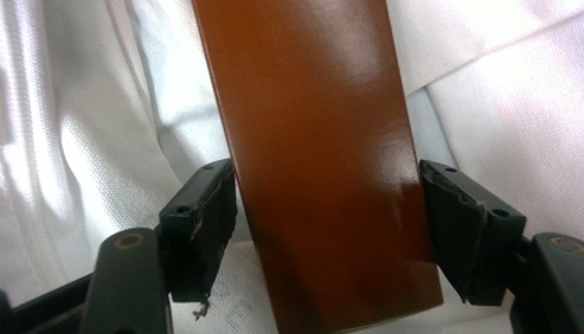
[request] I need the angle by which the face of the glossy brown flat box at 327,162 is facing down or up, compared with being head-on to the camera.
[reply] 4 degrees down
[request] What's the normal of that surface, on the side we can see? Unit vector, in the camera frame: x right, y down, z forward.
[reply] (-0.01, 0.08, -1.00)
